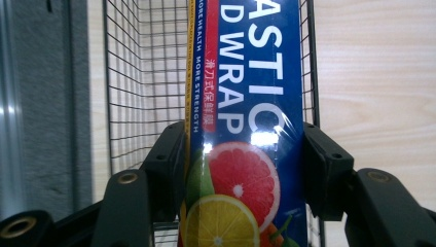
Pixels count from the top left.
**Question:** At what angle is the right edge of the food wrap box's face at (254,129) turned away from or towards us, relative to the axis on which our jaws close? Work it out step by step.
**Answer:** Normal (right, down, forward): [0.04, -0.14, -0.99]
Line between the fingertips: [1.00, 0.00, 0.00]
Result: away by 2°

